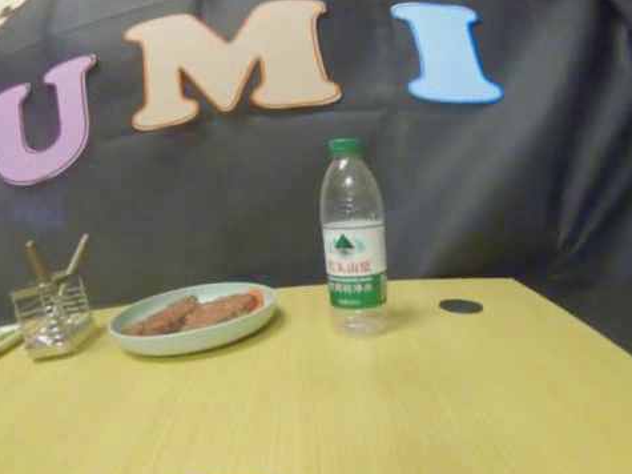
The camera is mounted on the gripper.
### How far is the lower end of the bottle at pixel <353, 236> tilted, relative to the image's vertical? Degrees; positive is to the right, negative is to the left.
5

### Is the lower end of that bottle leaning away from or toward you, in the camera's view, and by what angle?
toward by 1 deg

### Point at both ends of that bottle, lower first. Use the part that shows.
<360, 335> and <342, 138>

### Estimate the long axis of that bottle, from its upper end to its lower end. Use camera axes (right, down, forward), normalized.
(0.09, 1.00, -0.03)

